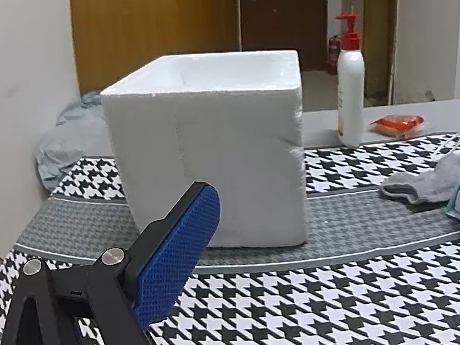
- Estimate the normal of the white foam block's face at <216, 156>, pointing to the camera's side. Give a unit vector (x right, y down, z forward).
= x=-0.14, y=0.50, z=-0.85
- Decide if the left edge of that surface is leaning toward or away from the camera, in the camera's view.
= Away
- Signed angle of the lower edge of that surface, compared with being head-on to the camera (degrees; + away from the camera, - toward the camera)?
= 28
